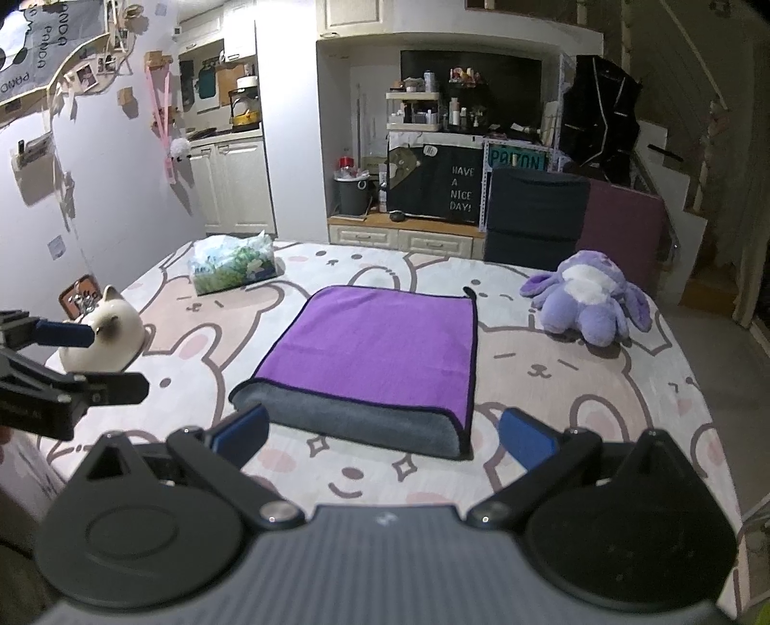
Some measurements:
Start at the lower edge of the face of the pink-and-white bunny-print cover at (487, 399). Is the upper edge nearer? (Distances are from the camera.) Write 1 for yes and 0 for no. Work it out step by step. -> Normal (right, down, forward): (-0.02, -0.82, -0.57)
Result: 0
